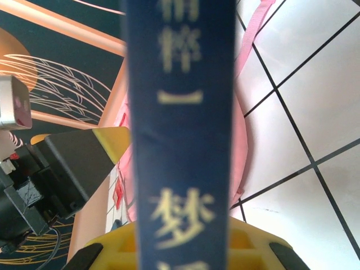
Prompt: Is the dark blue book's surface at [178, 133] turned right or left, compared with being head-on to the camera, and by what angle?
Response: 0 degrees.

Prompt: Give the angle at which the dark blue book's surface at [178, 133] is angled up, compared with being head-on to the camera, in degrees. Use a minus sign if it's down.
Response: -9

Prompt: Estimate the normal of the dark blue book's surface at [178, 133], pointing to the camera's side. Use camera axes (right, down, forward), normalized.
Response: x=0.01, y=0.16, z=-0.99

